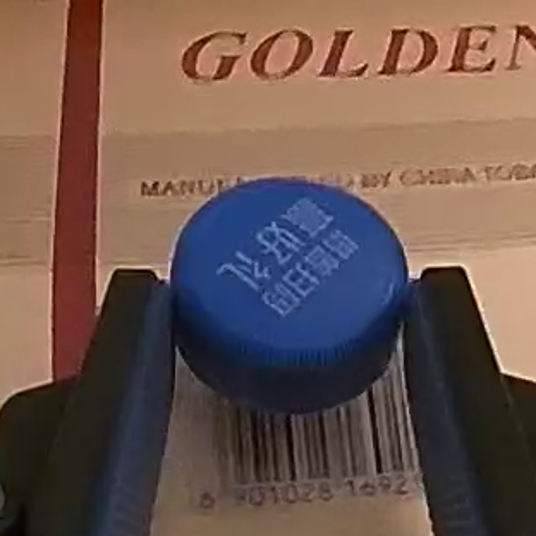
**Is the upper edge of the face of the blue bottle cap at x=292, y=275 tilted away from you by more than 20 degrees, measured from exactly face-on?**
Yes

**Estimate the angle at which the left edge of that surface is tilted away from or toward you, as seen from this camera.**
3 degrees toward me

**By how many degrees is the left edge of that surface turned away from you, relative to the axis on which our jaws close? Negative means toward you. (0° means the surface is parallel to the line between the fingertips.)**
-2

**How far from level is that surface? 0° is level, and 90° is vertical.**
1 degree

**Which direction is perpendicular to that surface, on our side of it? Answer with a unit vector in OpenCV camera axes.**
[0.03, -0.48, -0.88]

